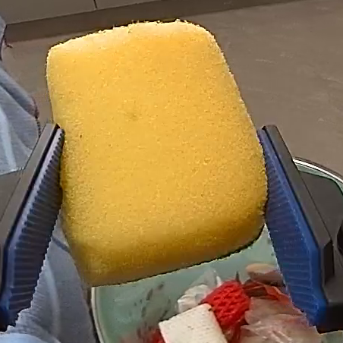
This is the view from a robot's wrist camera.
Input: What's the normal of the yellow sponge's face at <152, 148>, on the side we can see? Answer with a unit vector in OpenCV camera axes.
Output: (-0.09, -0.37, -0.92)
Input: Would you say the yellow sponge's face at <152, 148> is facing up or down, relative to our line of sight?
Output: Up.
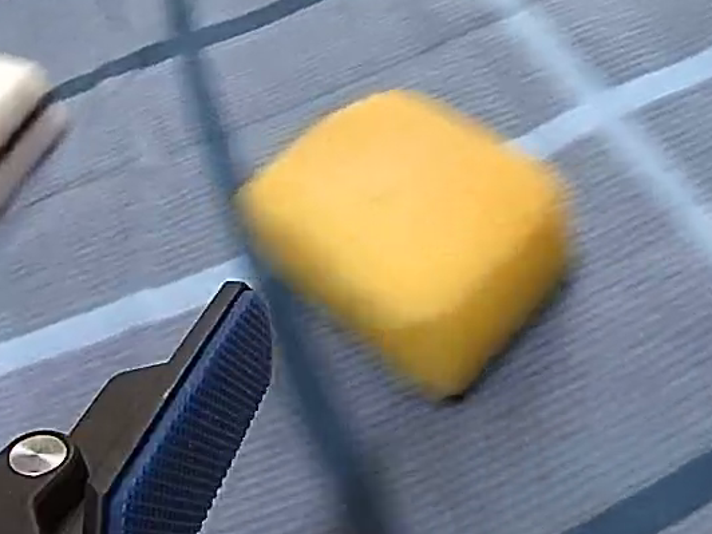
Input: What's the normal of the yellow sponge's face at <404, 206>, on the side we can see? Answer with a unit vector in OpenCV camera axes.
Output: (-0.26, -0.56, -0.79)
